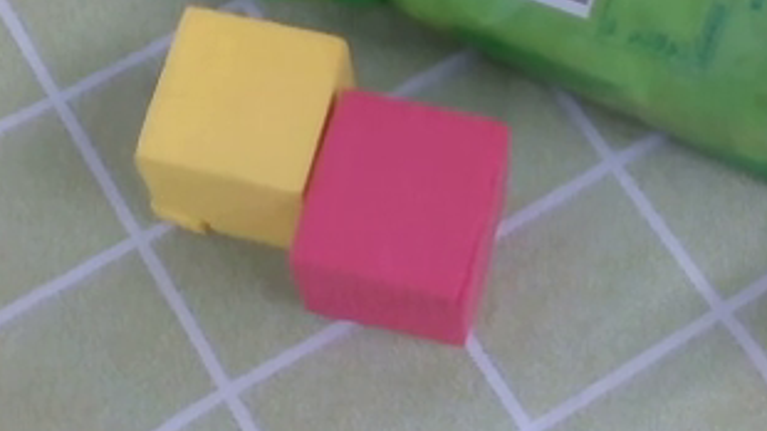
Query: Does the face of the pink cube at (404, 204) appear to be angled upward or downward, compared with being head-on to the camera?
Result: up
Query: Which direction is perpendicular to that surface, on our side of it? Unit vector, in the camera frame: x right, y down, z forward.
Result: [-0.08, -0.34, -0.94]
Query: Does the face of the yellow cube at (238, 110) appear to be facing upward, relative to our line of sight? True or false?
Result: true
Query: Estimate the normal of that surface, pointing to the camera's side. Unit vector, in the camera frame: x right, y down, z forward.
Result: [-0.06, -0.37, -0.93]
